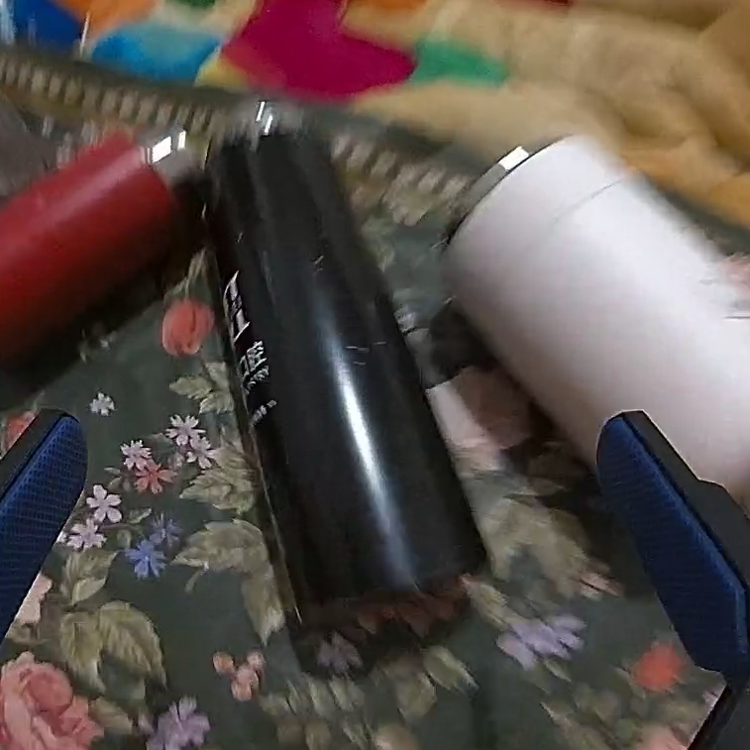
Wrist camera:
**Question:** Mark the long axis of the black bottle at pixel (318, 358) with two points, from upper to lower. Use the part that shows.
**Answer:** (242, 111) and (400, 602)

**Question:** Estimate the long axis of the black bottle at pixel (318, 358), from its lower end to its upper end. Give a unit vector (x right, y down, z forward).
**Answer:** x=-0.32, y=-0.87, z=0.37

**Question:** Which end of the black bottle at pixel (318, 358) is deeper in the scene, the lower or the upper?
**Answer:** upper

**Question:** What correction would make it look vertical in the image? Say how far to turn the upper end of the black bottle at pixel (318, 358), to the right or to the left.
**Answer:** turn it 18° right

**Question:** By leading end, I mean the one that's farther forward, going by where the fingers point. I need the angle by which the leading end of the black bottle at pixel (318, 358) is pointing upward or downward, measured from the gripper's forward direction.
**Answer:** 39° up

